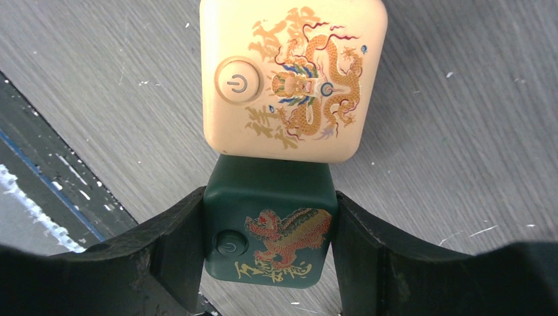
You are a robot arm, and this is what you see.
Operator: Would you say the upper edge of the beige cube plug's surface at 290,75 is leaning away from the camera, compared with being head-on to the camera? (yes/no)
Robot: No
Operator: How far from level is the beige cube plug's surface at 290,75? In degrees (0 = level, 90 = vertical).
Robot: 15 deg
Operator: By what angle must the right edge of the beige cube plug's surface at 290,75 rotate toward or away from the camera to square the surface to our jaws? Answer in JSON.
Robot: {"turn": "none", "degrees": 0}
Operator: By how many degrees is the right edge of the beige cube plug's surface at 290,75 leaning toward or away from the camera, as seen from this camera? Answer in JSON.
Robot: {"direction": "away", "degrees": 3}
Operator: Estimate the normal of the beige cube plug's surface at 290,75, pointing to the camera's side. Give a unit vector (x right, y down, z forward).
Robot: [0.01, 0.43, -0.90]
